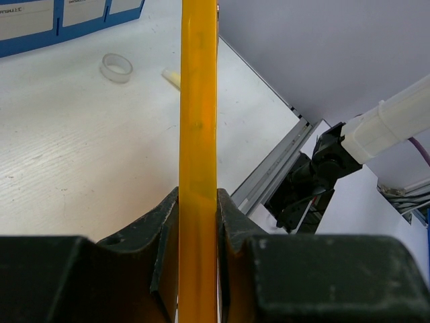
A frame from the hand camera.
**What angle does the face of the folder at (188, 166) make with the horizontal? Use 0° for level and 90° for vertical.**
43°.

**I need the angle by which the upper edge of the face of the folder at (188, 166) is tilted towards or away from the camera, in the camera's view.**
4° away from the camera.

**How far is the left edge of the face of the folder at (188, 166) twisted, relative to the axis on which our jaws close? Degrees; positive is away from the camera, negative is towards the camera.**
4

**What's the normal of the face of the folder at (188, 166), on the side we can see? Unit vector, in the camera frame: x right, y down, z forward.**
x=-0.06, y=-0.08, z=-0.99

